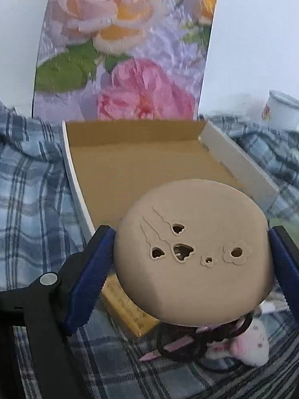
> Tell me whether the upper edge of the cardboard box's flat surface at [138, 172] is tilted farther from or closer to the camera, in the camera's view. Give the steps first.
Normal (right, down, forward): (0.20, -0.69, -0.70)
Result: farther from the camera
